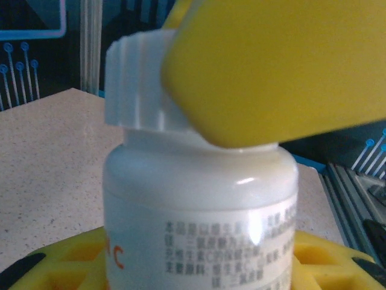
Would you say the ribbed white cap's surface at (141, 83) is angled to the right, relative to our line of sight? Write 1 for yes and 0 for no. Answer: 0
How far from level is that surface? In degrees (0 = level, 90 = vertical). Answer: 80 degrees
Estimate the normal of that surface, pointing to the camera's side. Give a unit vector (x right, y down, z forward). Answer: [-0.50, 0.17, -0.85]
